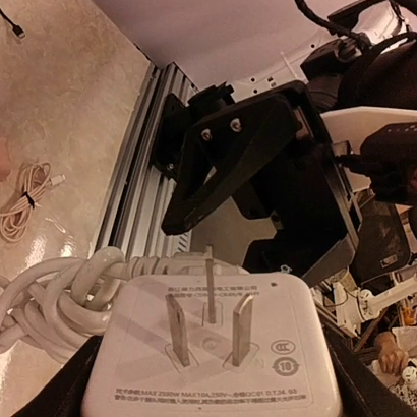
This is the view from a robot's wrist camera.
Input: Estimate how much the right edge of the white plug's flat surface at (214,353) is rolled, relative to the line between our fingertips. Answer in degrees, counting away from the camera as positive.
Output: -1
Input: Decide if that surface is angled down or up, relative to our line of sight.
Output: Up.
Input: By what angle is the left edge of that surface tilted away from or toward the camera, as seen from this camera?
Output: 2 degrees away.
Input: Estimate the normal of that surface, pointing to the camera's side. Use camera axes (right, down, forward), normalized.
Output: (-0.04, -0.86, -0.52)
